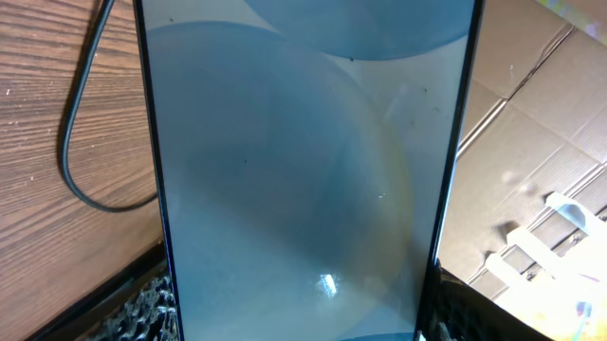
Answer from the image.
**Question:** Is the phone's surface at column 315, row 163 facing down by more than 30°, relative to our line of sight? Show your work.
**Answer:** Normal (right, down, forward): [0.01, 0.31, -0.95]
Result: no

